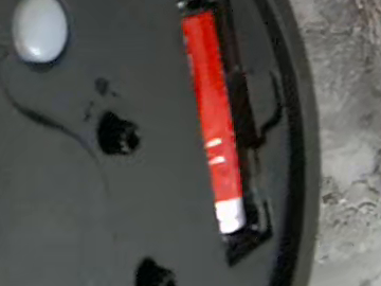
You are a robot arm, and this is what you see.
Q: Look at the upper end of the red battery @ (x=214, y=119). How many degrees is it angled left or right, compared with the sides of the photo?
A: Left by 10°
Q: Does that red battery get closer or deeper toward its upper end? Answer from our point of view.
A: Closer
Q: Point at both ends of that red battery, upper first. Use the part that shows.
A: (x=196, y=11) and (x=234, y=233)
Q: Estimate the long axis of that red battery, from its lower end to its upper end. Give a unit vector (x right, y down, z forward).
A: (-0.13, -0.95, -0.29)
